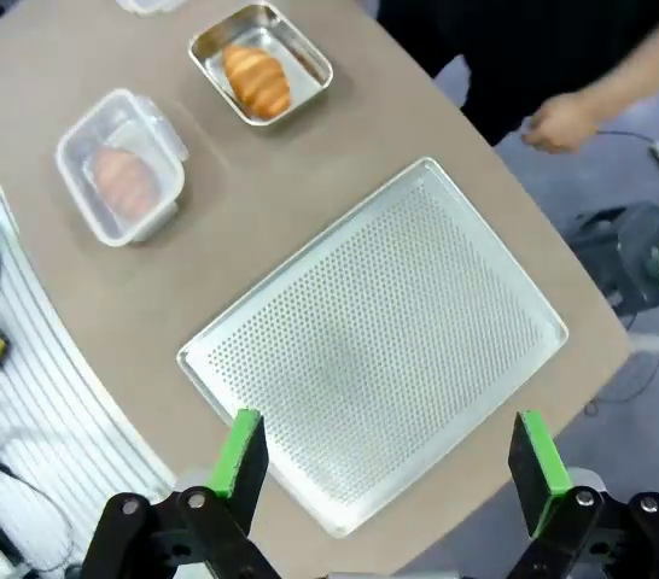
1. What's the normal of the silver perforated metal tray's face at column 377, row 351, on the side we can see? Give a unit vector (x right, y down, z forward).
[0.00, -0.08, -1.00]
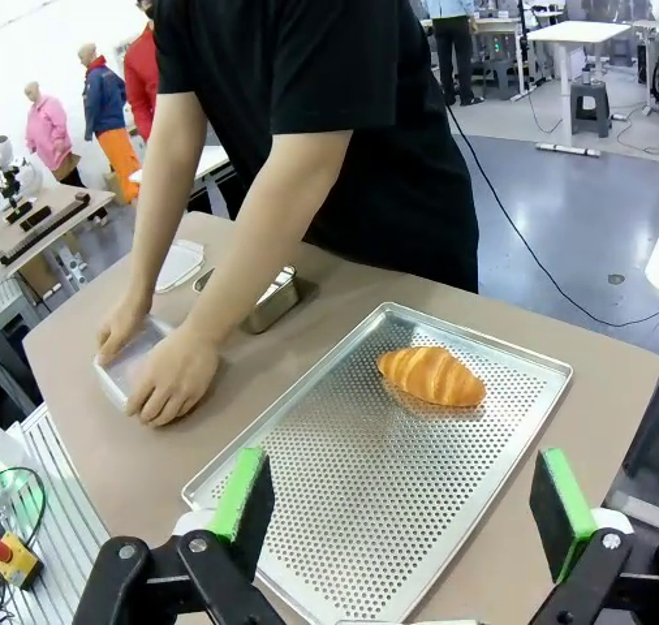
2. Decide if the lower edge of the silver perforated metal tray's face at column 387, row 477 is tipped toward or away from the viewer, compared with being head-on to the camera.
toward the viewer
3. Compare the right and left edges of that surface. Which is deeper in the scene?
the left edge
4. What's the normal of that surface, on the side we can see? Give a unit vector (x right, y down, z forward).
[-0.28, -0.76, -0.59]
